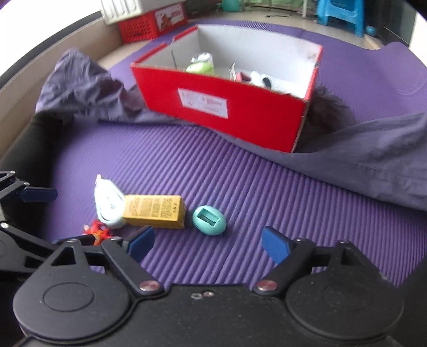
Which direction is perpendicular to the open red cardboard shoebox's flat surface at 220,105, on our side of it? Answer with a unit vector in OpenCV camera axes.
[-0.49, 0.79, -0.37]
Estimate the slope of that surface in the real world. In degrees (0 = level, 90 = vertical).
84°
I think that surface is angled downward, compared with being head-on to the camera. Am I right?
Yes
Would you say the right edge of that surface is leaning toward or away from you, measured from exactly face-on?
Toward
